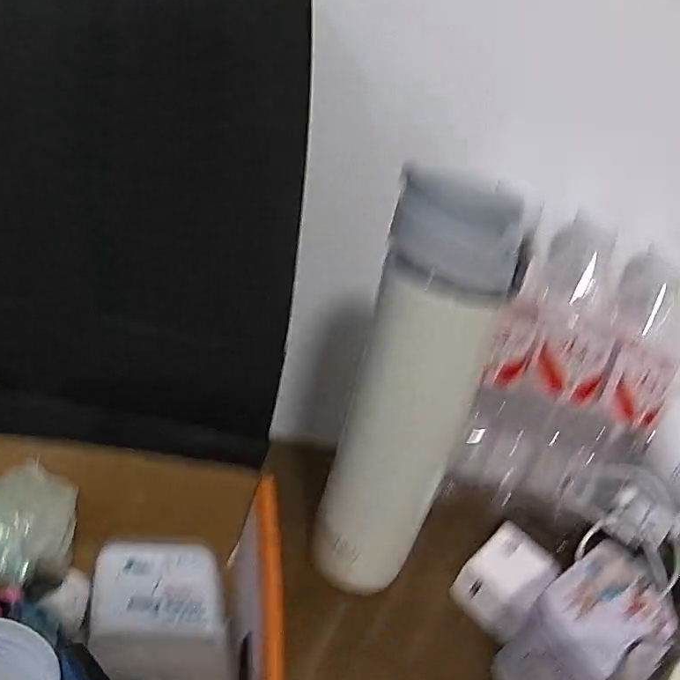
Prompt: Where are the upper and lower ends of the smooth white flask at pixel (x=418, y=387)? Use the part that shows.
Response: (x=466, y=177) and (x=342, y=589)

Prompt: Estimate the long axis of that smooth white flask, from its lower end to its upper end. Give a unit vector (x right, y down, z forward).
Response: x=0.22, y=-0.88, z=-0.42

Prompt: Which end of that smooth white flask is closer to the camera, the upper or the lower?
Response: the upper end

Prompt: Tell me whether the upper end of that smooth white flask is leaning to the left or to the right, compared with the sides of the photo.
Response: to the right

